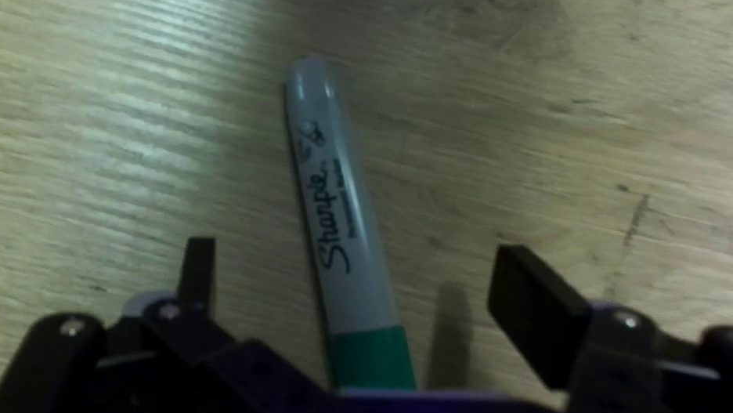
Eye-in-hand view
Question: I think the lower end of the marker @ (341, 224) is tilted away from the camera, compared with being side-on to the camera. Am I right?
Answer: No.

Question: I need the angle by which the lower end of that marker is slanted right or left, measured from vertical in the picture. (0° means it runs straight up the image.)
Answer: Right by 14°.

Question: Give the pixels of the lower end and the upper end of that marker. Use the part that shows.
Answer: (382, 394) and (301, 60)

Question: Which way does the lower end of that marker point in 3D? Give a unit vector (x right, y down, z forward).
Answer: [0.24, 0.95, -0.22]

